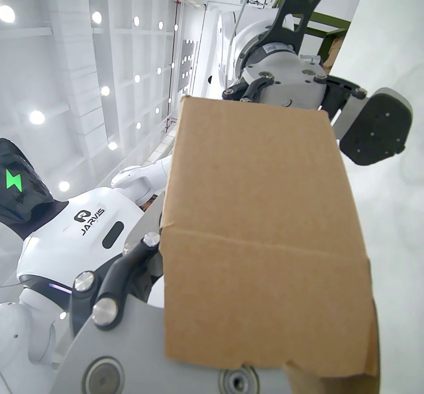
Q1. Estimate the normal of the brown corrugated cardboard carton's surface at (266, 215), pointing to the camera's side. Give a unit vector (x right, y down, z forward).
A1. x=0.14, y=-0.47, z=-0.87

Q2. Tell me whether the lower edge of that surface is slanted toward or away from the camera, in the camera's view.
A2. Toward the camera

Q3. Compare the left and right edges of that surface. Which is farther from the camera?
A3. The right edge

